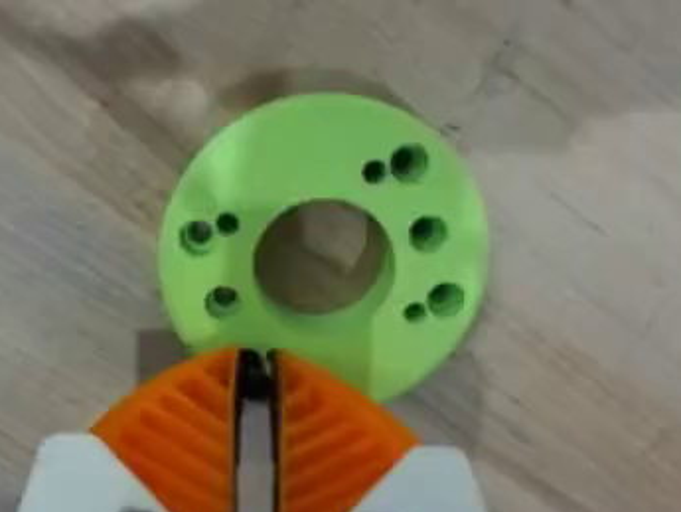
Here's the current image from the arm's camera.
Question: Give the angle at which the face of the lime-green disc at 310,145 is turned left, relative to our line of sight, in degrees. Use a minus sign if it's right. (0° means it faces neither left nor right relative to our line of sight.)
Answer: -5

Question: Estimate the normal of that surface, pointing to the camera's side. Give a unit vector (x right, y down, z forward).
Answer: [0.13, 0.24, -0.96]

